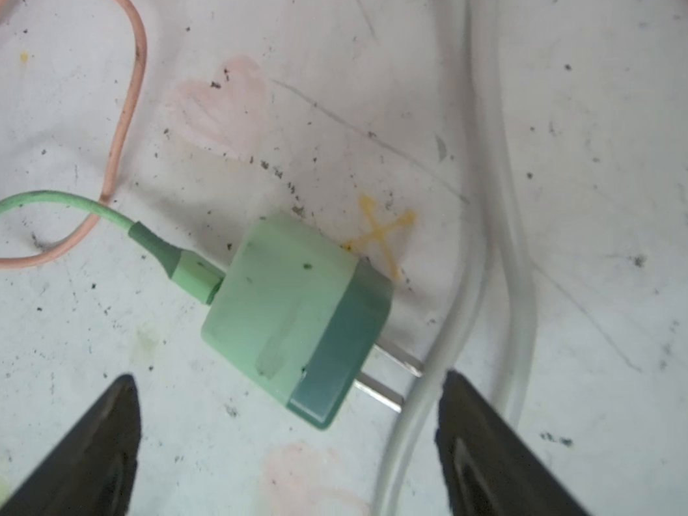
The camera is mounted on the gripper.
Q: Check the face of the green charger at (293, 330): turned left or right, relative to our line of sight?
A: Left.
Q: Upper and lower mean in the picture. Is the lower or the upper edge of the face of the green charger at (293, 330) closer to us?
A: The upper edge.
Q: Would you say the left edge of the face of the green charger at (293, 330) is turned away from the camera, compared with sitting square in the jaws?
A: Yes.
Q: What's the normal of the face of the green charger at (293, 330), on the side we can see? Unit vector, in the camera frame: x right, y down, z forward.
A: [-0.14, 0.26, -0.96]
